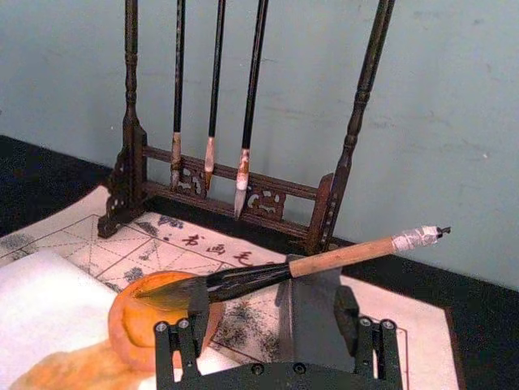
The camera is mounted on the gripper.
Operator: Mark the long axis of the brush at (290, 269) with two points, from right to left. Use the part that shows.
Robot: (451, 231) and (136, 305)
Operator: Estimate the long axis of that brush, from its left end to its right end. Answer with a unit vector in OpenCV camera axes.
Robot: x=0.94, y=-0.28, z=-0.21
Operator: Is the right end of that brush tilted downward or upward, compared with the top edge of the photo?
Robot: Upward.
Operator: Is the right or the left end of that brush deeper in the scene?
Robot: The left end.
